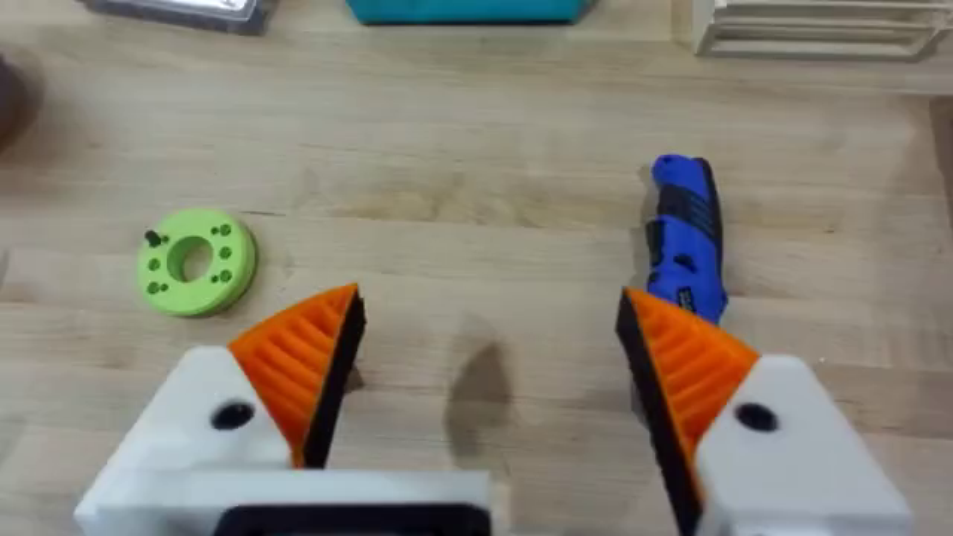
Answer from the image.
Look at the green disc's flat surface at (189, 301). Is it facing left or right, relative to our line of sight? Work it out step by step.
Normal (right, down, forward): (-0.08, -0.28, -0.96)
Result: Left
